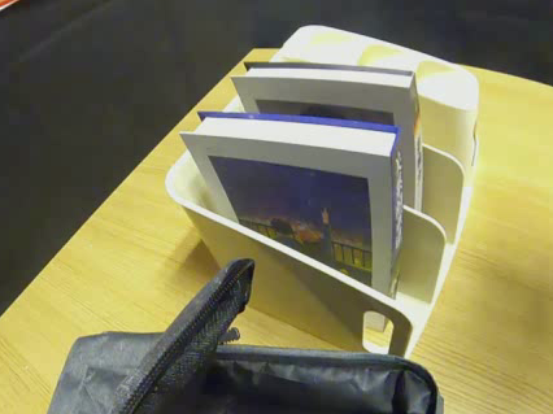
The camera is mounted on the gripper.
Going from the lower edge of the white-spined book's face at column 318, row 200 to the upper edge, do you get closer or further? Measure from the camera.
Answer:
closer
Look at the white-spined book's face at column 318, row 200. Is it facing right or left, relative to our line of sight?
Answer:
left
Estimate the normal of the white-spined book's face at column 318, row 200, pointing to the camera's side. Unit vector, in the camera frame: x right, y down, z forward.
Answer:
[-0.45, 0.67, -0.59]
